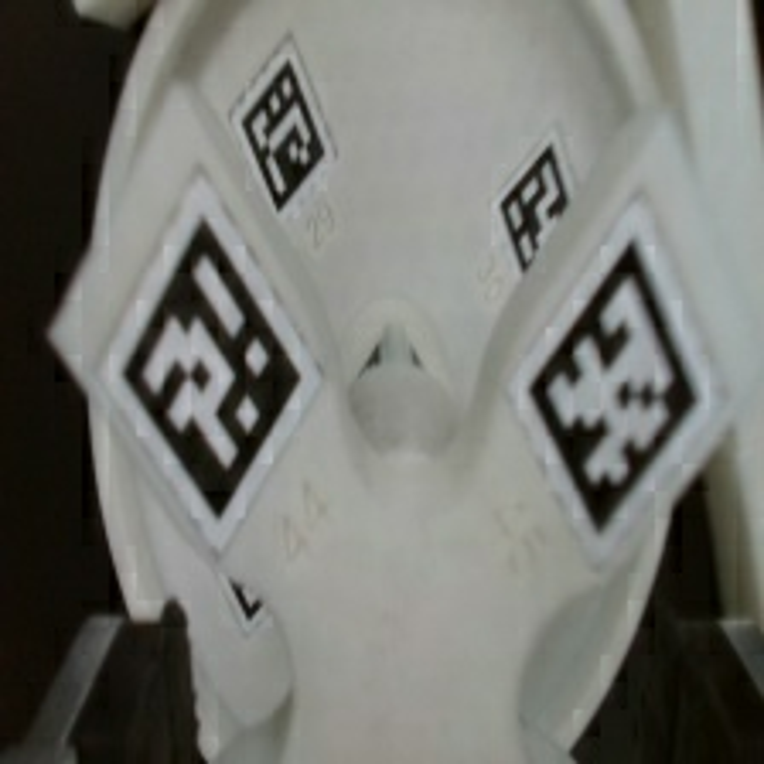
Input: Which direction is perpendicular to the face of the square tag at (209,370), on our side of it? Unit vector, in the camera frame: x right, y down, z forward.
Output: (0.00, 0.27, -0.96)
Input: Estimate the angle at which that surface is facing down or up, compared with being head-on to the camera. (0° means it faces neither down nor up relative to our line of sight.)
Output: Down by 16 deg
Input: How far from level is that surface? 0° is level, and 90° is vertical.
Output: 1 deg
